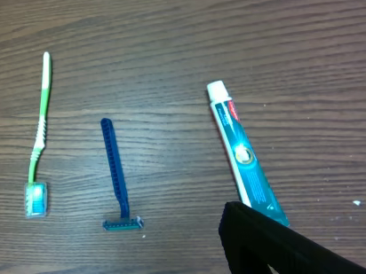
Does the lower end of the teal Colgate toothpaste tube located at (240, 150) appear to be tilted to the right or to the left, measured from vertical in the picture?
right
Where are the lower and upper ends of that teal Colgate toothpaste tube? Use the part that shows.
(270, 228) and (212, 82)
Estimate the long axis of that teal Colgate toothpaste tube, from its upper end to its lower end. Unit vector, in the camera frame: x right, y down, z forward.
x=0.31, y=0.95, z=-0.06
